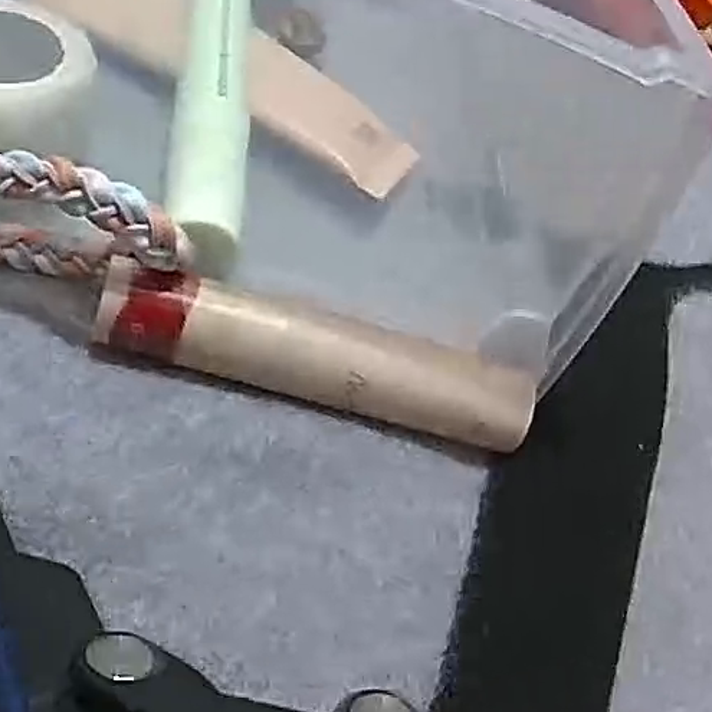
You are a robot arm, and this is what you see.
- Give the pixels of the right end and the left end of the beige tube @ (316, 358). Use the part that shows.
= (531, 419) and (97, 299)
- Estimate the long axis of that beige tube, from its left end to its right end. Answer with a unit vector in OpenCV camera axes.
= [0.92, 0.25, 0.31]
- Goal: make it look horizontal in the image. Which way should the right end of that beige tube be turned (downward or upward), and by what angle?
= Turn it 15° upward.
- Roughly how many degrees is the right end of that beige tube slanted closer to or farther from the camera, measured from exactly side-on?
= 17° farther from the camera.
